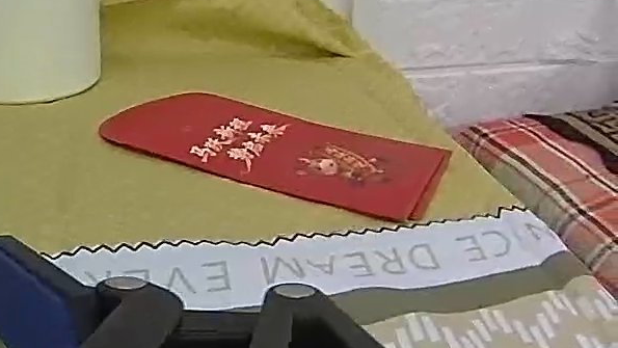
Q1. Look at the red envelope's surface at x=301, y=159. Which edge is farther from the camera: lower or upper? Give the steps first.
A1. Normal (right, down, forward): x=0.09, y=-0.90, z=-0.43
Result: The upper edge.

